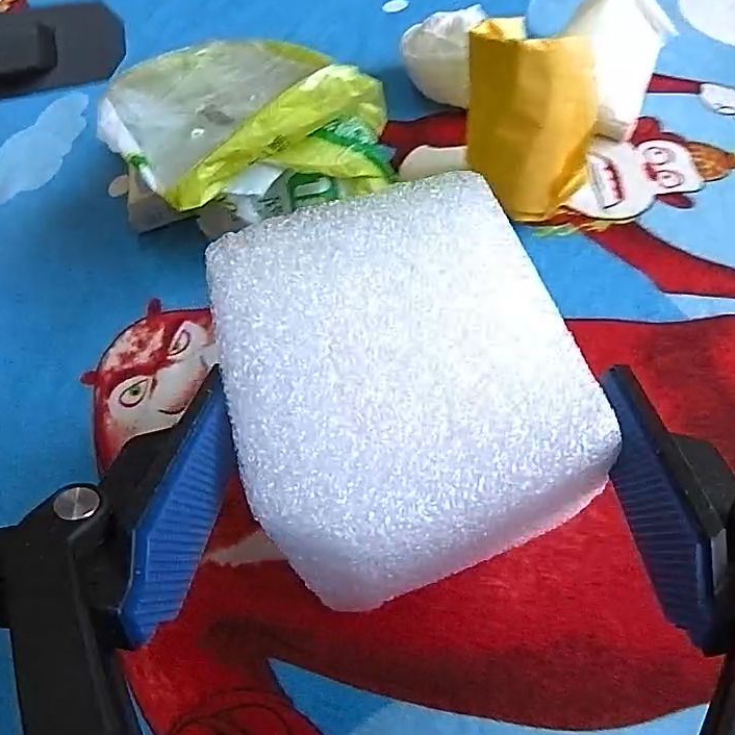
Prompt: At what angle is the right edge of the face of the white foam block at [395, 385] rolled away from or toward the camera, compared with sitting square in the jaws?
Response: 4 deg toward

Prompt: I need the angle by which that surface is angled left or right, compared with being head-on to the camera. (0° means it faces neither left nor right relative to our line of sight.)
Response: 6 deg left

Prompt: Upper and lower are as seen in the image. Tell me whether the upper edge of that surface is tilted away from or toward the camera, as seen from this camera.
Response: away

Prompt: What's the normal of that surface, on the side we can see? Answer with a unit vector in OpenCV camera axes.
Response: [-0.13, -0.44, -0.89]

